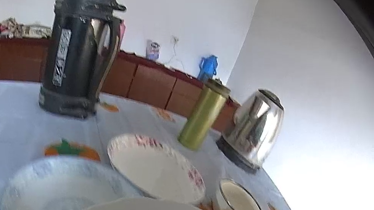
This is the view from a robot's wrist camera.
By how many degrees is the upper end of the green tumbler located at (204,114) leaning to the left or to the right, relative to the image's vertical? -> to the right by 27 degrees
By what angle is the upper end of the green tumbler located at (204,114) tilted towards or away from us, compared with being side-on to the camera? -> towards us by 11 degrees
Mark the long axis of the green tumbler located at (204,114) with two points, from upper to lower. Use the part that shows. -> (220,81) and (186,147)
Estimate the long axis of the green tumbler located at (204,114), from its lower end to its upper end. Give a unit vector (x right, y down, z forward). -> x=0.44, y=-0.88, z=-0.18
